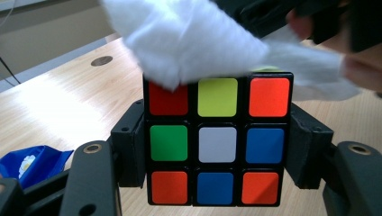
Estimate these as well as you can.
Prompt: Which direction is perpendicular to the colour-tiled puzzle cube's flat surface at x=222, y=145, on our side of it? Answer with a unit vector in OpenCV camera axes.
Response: x=-0.02, y=0.13, z=-0.99

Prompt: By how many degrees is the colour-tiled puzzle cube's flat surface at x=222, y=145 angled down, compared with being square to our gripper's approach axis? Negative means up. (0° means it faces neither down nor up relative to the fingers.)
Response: -10

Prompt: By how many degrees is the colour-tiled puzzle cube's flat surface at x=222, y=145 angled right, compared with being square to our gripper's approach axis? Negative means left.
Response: -1

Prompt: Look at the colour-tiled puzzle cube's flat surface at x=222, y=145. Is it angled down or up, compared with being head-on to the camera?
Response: Down

